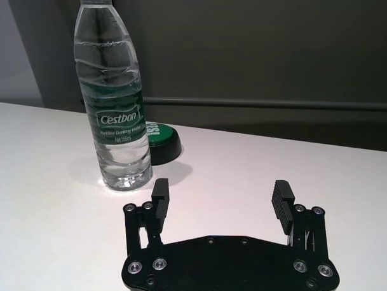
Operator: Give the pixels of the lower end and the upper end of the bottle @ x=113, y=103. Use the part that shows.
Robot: x=128, y=190 and x=96, y=0
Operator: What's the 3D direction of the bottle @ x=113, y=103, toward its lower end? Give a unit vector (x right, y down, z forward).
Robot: (0.01, 0.89, 0.45)
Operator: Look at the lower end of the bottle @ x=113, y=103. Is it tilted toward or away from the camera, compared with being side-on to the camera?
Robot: away from the camera
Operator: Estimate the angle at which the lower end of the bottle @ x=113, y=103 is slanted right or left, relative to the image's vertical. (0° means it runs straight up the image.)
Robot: right by 10°
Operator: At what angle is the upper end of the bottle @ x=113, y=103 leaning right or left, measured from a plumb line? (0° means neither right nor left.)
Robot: right by 1°
